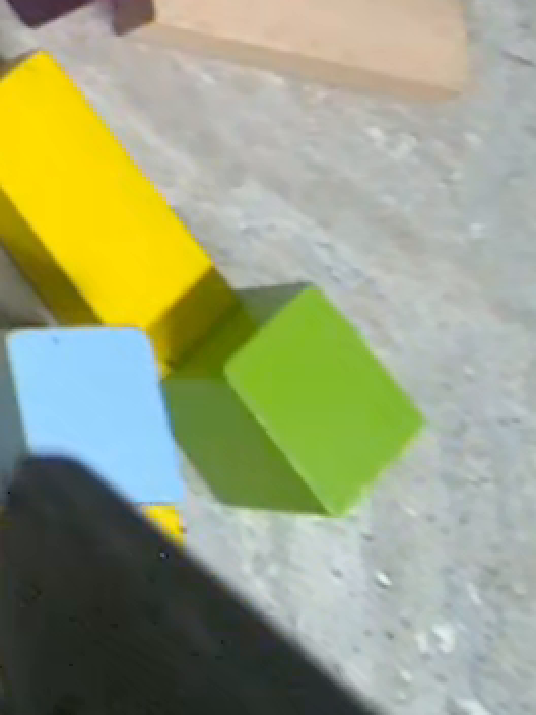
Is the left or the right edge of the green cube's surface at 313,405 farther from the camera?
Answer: the right edge
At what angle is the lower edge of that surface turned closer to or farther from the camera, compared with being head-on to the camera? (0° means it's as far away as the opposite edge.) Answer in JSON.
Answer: {"direction": "closer", "degrees": 6}
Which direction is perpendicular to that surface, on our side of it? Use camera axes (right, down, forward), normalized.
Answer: x=0.61, y=-0.10, z=-0.79
